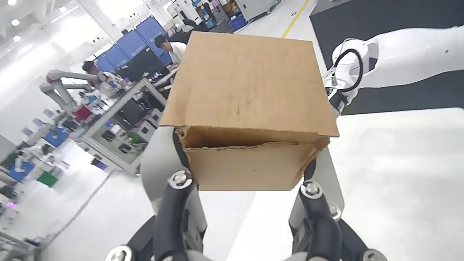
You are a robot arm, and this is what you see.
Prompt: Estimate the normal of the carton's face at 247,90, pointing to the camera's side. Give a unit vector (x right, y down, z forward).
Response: (-0.02, -0.55, -0.84)

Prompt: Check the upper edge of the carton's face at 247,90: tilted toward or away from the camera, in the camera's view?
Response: Away from the camera.

